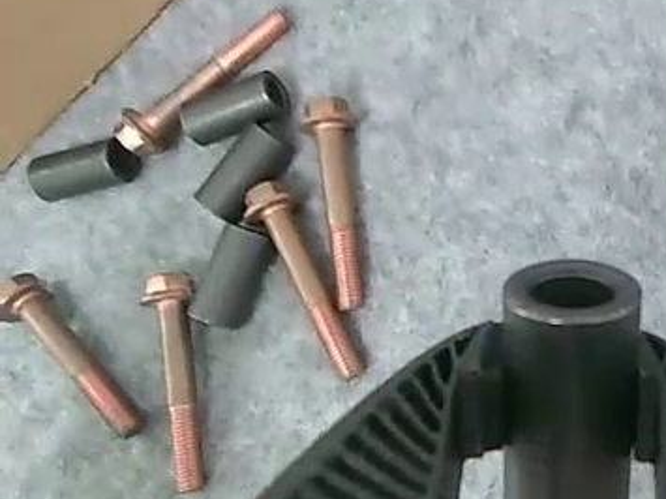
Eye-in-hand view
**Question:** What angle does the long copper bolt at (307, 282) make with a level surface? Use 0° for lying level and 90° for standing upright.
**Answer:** 5 degrees

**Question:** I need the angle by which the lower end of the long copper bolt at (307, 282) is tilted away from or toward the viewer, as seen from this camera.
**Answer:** Toward by 17 degrees

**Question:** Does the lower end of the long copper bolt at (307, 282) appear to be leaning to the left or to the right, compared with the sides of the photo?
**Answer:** Right

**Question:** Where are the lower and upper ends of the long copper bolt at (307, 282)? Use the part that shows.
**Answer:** (353, 378) and (260, 183)

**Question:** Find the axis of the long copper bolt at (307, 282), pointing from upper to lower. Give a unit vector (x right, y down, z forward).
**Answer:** (0.40, 0.86, -0.30)

